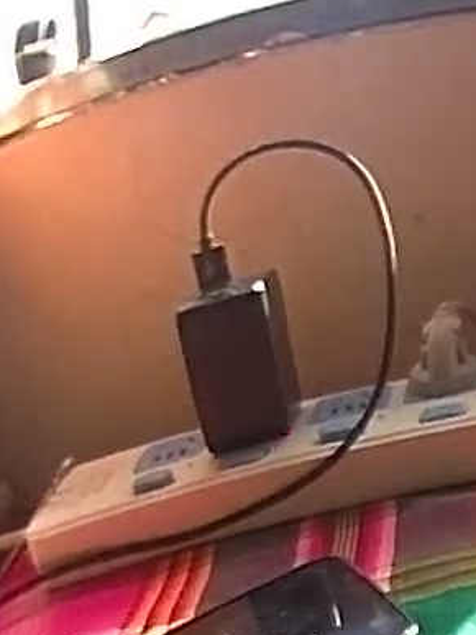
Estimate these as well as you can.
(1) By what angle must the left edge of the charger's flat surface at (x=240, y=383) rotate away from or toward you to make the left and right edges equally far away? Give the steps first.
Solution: Normal (right, down, forward): (-0.12, 0.25, -0.96)
Result: Turn it toward me by 7 degrees.
